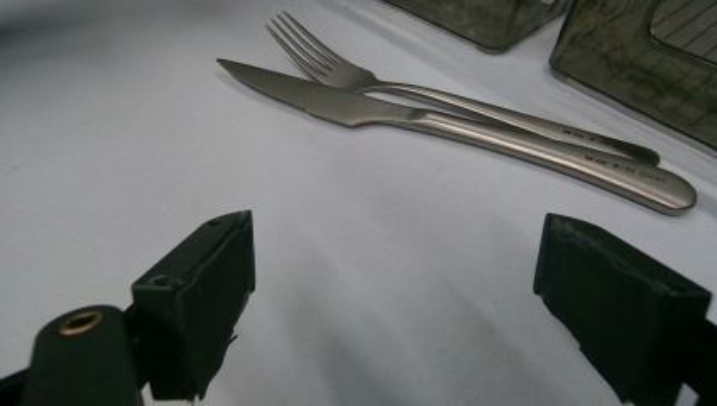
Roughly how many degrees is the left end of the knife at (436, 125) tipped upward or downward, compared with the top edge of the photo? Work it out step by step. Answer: Ends: left (217, 72); right (701, 191)
Result: 14° up
